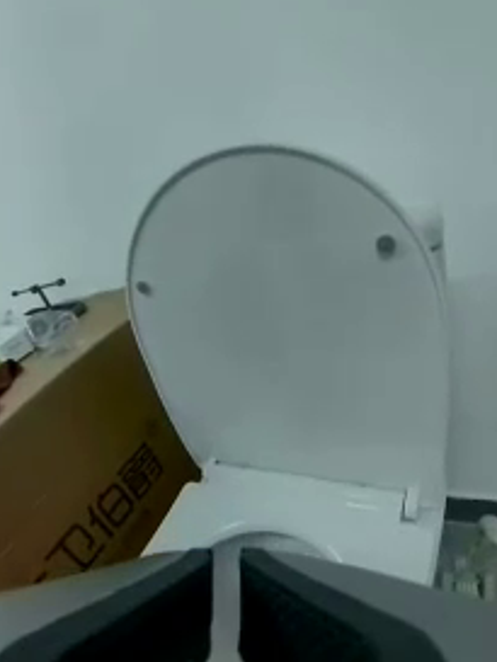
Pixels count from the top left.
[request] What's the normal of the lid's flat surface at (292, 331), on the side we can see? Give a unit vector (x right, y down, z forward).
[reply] x=-0.45, y=0.42, z=-0.79
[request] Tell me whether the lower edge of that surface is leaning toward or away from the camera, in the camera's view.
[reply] away
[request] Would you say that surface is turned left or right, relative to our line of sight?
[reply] left
